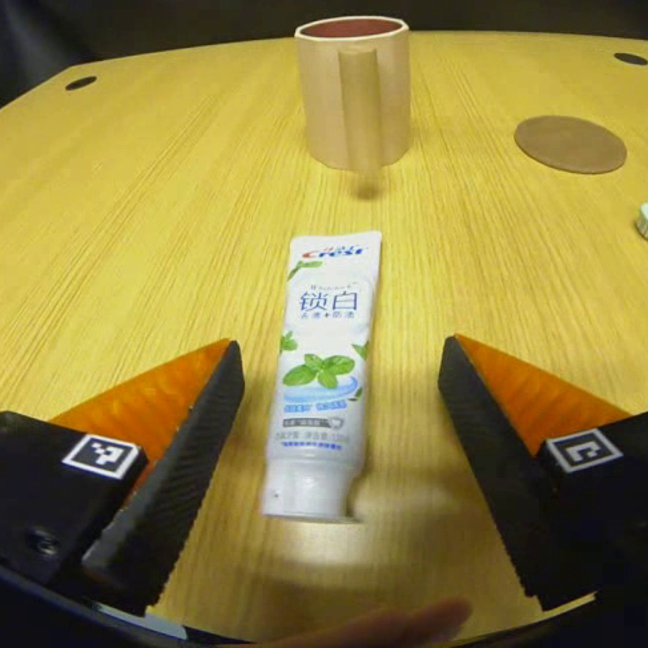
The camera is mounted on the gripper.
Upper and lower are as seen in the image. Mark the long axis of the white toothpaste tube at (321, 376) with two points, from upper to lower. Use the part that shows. (338, 228) and (303, 520)
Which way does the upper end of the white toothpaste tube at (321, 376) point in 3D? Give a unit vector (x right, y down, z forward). x=0.09, y=-0.82, z=0.56
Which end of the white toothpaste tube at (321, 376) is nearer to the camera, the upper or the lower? Lower
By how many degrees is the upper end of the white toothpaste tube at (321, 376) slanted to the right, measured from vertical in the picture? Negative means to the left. 7
